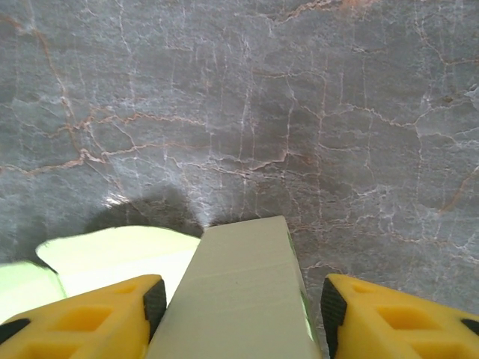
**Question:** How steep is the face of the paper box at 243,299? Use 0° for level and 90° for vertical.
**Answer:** 88 degrees.

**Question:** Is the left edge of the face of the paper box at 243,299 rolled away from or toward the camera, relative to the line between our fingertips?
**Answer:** Away from the camera.

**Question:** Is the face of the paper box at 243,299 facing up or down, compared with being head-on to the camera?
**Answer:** Up.

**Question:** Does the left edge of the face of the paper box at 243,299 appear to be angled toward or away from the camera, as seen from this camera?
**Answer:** Away from the camera.

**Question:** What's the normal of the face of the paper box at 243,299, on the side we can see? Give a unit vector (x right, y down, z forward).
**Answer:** [-0.19, -0.97, -0.17]

